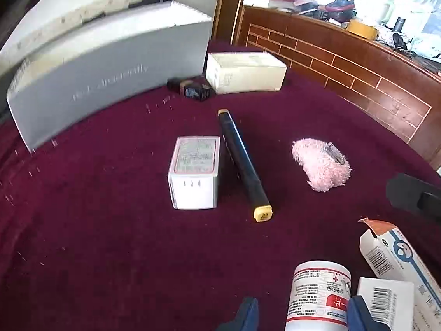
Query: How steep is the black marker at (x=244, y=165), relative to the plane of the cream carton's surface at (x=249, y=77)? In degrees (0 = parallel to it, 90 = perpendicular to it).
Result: 83 degrees
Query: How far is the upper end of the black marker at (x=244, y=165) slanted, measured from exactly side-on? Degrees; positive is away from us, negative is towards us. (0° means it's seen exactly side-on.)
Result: 47
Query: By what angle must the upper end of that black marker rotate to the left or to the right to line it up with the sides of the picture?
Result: turn it right by 23 degrees
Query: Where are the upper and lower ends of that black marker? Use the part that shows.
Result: (x=221, y=109) and (x=268, y=220)
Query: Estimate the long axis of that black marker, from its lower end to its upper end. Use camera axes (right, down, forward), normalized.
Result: x=-0.23, y=-0.66, z=0.72
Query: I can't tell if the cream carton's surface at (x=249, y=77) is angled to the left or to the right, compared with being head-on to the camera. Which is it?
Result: right
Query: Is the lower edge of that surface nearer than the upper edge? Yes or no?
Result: no
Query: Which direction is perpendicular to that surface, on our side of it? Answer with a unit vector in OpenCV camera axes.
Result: x=0.30, y=0.57, z=-0.77
